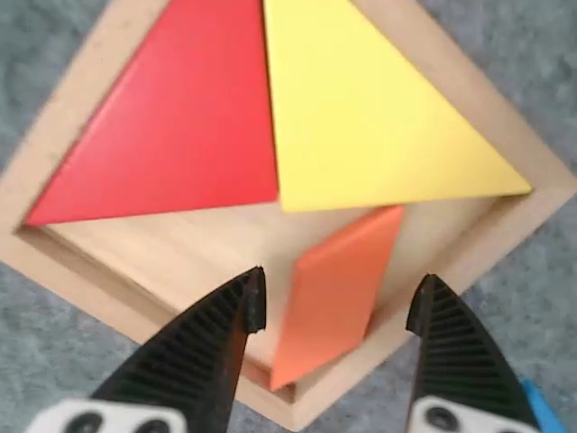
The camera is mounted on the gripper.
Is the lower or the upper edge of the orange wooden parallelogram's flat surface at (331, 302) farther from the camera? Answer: lower
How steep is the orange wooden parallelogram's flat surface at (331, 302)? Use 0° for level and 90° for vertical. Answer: 1°
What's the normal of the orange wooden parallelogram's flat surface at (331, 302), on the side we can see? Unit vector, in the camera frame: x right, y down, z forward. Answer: (0.02, 0.39, -0.92)
